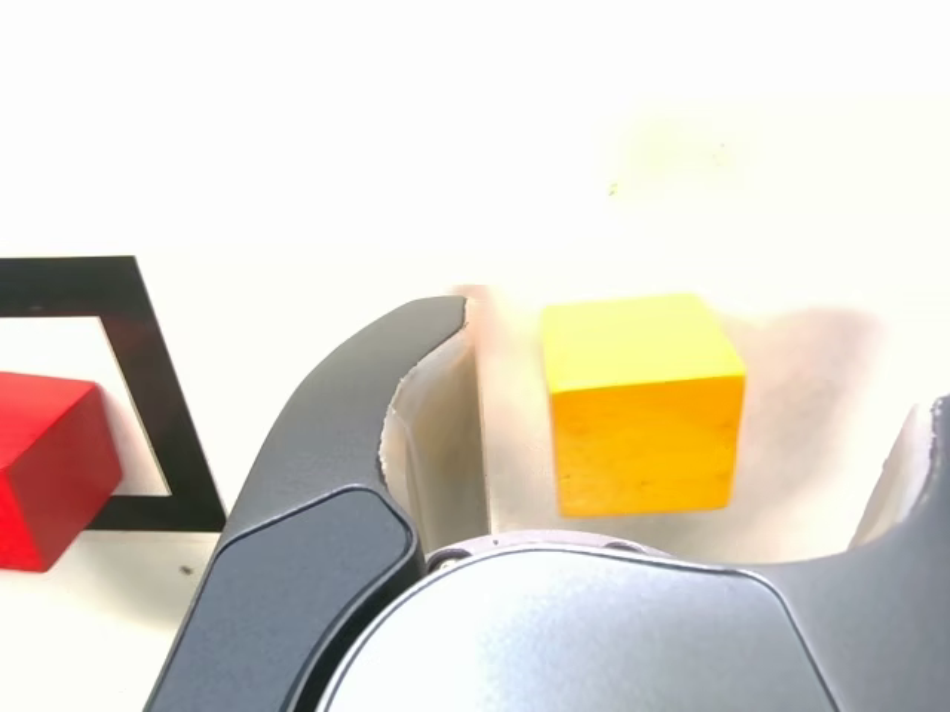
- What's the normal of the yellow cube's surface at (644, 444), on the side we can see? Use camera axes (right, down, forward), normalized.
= [-0.03, 0.48, -0.87]
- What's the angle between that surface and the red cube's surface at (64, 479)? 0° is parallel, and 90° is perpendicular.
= 88 degrees
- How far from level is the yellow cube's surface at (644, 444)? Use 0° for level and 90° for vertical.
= 2 degrees
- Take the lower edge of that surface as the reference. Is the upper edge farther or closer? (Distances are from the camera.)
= Closer
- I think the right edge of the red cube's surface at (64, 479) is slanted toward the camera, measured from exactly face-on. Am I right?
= No
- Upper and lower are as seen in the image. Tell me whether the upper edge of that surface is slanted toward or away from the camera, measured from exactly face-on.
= Toward
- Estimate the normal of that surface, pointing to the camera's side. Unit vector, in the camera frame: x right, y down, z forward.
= [1.00, 0.09, -0.02]
